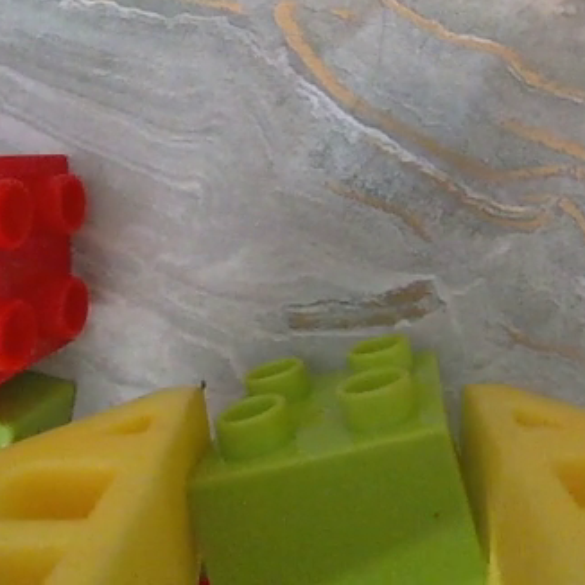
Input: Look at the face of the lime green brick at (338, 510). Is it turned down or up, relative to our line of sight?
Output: Down.
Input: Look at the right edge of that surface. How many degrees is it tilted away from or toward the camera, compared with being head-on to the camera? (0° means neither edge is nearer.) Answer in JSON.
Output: {"direction": "toward", "degrees": 4}
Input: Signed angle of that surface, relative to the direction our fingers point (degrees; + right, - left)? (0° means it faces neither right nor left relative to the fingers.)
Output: -4
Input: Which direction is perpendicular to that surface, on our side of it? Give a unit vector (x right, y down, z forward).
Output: (-0.12, 0.19, -0.97)
